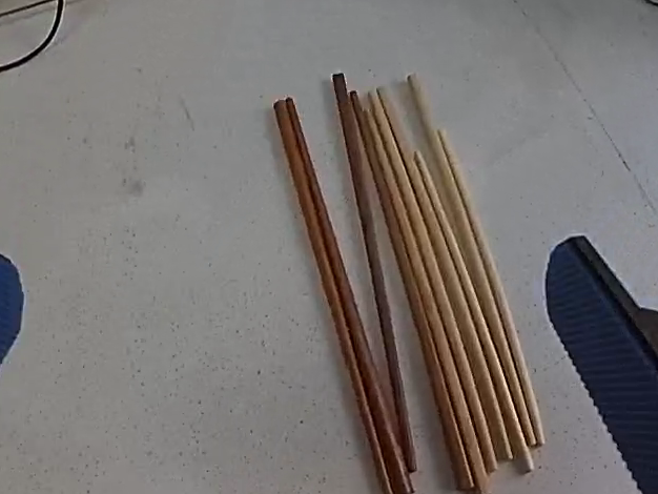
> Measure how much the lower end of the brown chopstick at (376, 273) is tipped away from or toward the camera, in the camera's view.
toward the camera by 23°
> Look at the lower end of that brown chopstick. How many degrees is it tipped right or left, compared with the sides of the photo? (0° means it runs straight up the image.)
right by 10°
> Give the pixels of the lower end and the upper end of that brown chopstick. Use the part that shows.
(410, 473) and (339, 72)
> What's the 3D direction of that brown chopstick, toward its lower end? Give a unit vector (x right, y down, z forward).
[0.13, 0.91, -0.40]
